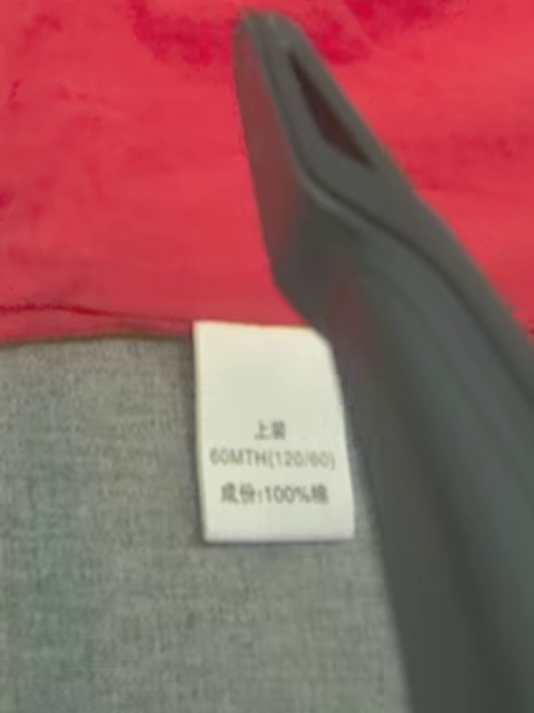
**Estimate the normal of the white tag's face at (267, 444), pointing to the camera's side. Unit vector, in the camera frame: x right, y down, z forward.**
x=0.46, y=-0.19, z=-0.87

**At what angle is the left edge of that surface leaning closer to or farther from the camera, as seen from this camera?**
Closer by 27 degrees

